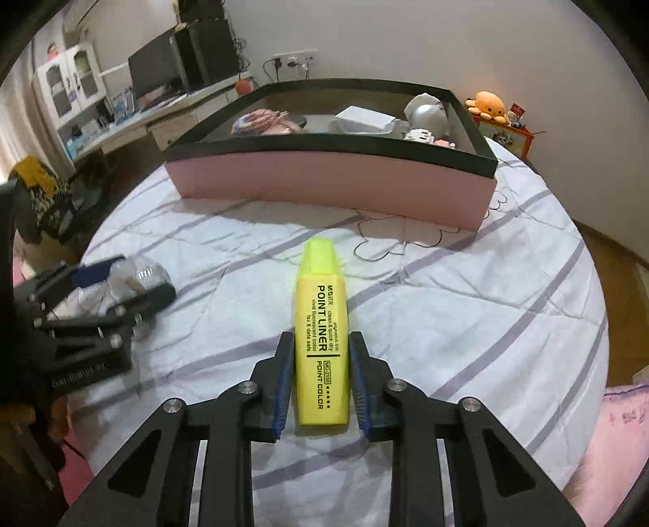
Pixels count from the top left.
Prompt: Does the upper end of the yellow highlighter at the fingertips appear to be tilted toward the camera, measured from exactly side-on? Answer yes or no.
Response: no

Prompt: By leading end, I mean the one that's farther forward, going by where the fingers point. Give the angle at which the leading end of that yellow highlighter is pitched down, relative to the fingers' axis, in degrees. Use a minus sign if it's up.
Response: -46

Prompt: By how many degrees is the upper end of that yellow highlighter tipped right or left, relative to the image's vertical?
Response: left by 2 degrees

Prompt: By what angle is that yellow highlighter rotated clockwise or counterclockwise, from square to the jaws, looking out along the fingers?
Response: counterclockwise by 3 degrees

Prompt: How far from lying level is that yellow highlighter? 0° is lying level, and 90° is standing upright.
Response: 7 degrees

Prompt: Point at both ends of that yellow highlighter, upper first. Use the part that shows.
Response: <316, 238> and <324, 431>

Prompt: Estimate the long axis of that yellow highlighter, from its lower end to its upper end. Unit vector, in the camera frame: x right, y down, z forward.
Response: x=-0.04, y=-0.85, z=0.53

